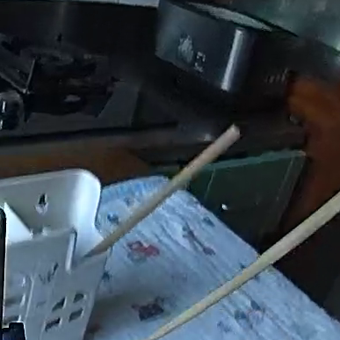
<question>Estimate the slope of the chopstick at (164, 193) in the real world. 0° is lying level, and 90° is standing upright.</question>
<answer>60 degrees</answer>
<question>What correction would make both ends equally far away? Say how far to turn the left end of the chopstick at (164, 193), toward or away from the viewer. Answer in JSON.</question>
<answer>{"turn": "toward", "degrees": 28}</answer>
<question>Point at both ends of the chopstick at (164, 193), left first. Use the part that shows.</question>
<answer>(88, 257) and (238, 127)</answer>
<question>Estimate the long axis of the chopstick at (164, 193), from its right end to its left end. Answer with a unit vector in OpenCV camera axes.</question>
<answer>(-0.68, 0.60, 0.42)</answer>
